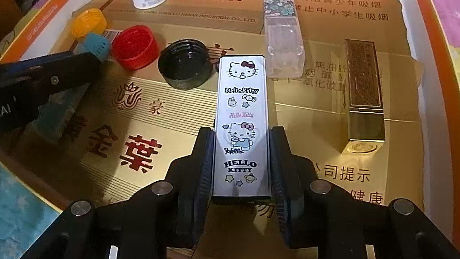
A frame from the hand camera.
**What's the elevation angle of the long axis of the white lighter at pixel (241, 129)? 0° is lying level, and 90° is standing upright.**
0°.

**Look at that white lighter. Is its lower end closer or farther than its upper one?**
Closer.

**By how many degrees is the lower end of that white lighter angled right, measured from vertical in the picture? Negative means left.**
0

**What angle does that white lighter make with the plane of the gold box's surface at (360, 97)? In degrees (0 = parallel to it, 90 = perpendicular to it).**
4°.

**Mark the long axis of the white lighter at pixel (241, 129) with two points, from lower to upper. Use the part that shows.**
(242, 202) and (241, 55)

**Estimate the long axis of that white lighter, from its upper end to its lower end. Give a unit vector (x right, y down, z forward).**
(-0.02, 0.89, -0.45)

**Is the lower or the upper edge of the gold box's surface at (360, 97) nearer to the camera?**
Lower.

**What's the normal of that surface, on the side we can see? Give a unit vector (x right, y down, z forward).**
(-0.13, -0.39, -0.91)

